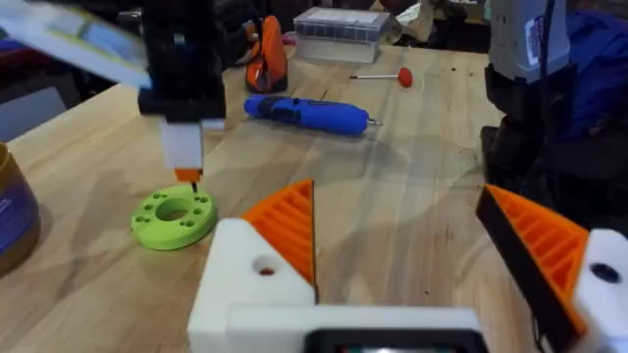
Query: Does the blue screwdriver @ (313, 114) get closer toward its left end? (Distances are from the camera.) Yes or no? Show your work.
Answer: Ends: left (244, 103); right (380, 124)
Axis, right to left (right, down, forward): x=-0.93, y=-0.20, z=0.31
Result: no
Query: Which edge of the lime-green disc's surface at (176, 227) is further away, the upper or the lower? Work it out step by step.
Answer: Normal (right, down, forward): x=-0.01, y=-0.78, z=-0.62
Result: the upper edge
